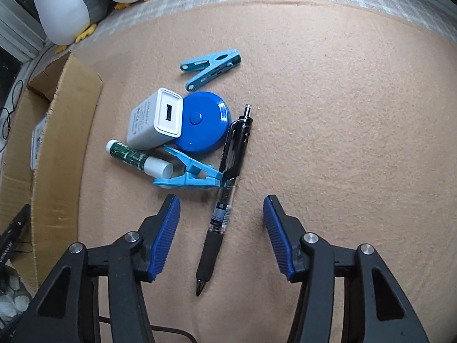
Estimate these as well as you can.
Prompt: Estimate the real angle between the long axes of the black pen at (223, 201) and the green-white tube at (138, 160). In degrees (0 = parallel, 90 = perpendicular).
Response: 83°

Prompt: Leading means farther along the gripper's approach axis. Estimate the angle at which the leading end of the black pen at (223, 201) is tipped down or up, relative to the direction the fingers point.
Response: Up by 63°

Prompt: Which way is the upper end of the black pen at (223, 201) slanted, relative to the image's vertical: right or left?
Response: Right

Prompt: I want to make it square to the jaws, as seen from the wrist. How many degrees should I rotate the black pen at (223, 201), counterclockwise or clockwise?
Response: Turn it counterclockwise by 15°

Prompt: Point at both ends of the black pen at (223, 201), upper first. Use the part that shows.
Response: (246, 103) and (198, 296)

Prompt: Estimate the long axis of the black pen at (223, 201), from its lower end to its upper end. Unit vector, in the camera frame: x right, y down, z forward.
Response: x=0.23, y=-0.97, z=0.10

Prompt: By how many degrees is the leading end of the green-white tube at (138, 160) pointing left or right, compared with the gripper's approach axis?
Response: Left by 67°

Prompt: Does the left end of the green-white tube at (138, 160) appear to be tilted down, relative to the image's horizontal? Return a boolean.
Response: False

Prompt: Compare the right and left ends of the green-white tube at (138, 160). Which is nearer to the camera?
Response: Right

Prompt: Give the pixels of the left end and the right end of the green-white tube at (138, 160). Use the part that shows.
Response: (106, 144) and (171, 174)

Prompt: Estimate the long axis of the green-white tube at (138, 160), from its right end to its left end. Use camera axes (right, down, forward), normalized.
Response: x=-0.91, y=-0.32, z=0.25

